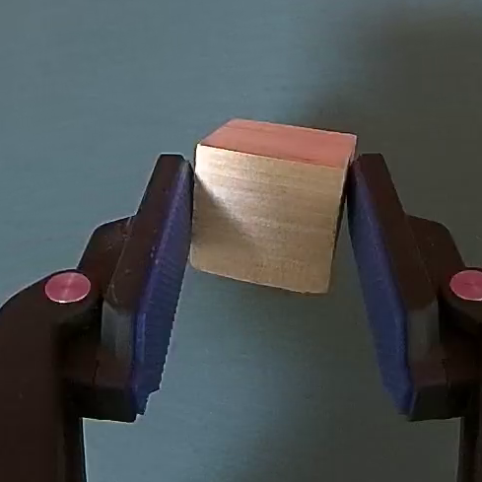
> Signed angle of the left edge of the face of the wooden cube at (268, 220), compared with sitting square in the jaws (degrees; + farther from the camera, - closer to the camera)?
15
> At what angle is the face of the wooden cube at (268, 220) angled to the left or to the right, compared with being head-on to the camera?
to the left by 17 degrees
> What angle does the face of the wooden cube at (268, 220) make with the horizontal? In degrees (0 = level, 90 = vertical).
58 degrees
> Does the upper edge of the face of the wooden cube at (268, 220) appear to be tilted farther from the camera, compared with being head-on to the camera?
no
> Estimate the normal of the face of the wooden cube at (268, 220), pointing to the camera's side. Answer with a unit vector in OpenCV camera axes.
[-0.31, 0.48, -0.82]
